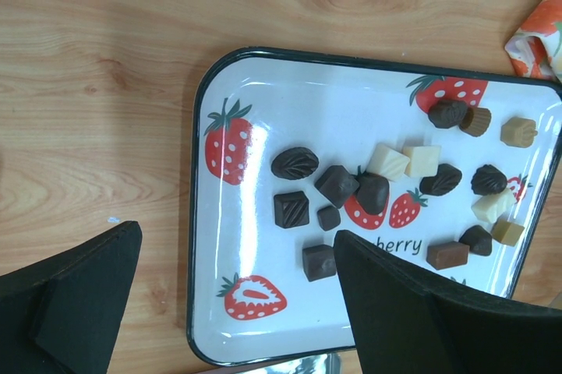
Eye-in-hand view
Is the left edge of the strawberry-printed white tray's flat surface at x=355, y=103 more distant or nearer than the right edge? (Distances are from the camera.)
Nearer.
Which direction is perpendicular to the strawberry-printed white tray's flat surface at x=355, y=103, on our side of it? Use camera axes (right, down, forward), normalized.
(0.35, 0.29, -0.89)
